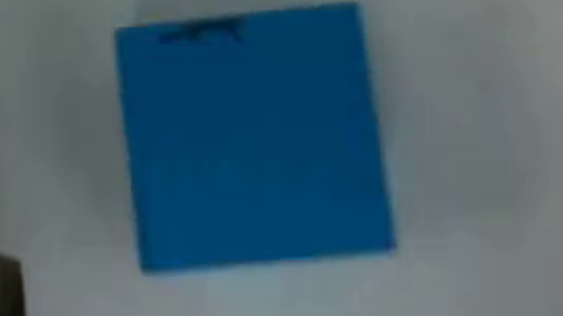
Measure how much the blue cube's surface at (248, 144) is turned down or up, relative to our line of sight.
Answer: up by 5 deg
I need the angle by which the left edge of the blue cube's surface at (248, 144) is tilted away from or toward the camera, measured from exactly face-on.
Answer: toward by 3 deg
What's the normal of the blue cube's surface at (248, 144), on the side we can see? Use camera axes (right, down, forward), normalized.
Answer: x=0.07, y=-0.08, z=-0.99
